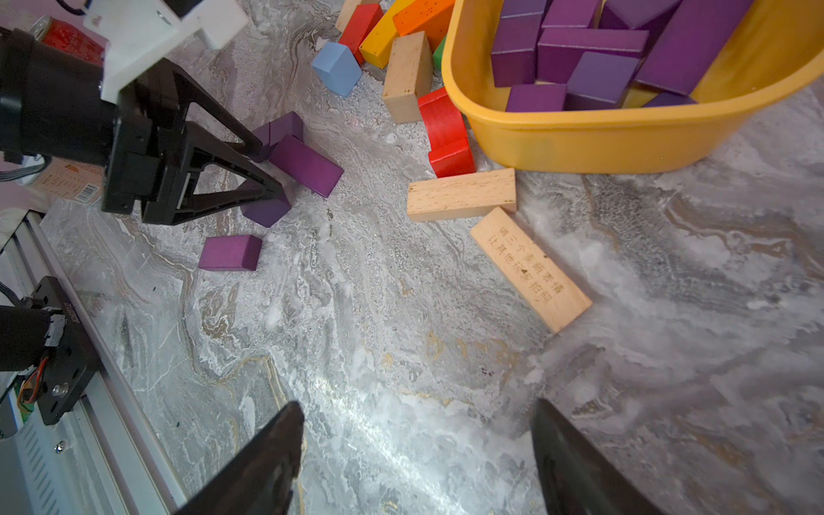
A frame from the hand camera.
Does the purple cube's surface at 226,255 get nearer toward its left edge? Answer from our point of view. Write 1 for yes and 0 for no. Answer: 0
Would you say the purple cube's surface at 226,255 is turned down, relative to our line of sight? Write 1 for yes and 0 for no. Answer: 0
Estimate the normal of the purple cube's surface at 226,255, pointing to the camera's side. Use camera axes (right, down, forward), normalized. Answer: (-0.35, -0.29, -0.89)
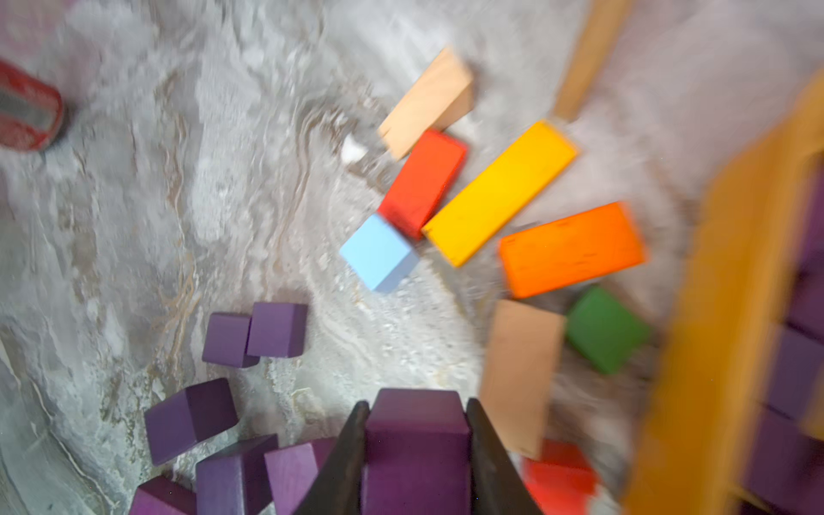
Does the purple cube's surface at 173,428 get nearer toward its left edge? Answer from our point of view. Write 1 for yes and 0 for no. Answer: 0
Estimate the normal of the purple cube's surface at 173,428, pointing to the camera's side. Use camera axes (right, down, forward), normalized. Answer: (-0.19, -0.17, -0.97)
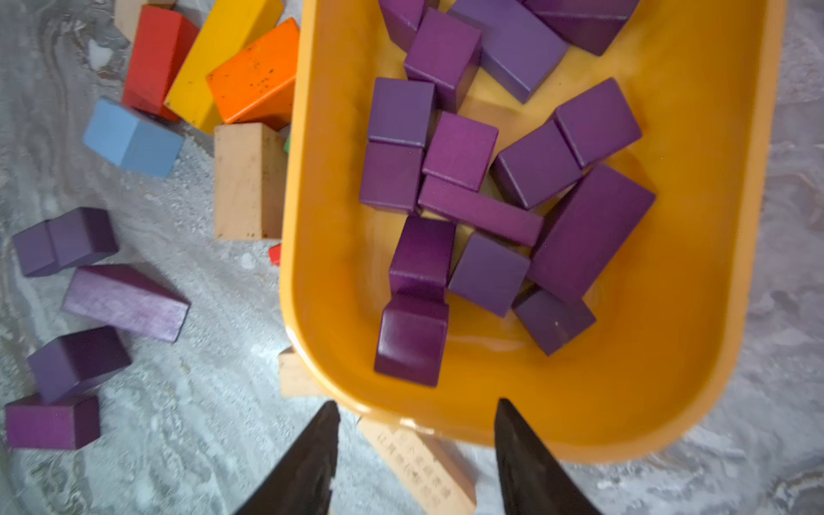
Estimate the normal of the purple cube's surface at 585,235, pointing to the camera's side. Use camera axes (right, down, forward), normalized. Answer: (-0.20, 0.16, -0.97)
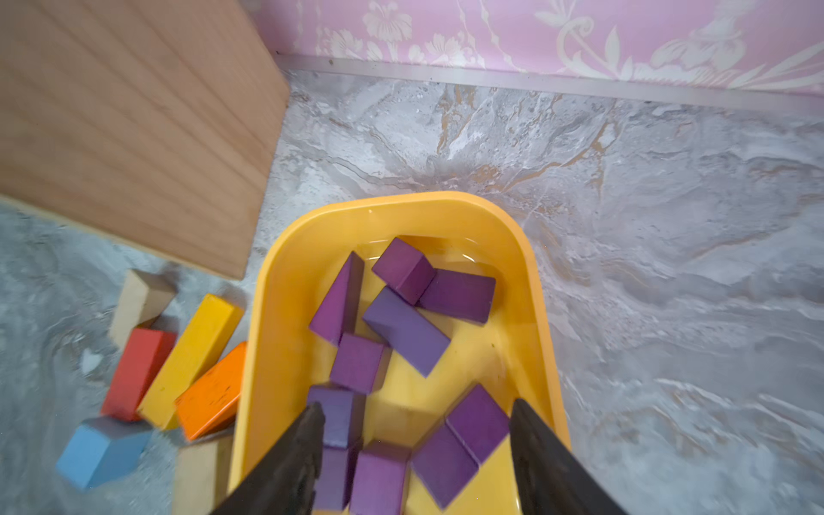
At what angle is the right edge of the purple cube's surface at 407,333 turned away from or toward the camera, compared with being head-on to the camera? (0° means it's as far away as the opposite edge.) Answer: 9° toward the camera
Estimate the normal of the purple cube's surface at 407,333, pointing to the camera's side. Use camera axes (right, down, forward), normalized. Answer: (-0.13, -0.30, -0.94)
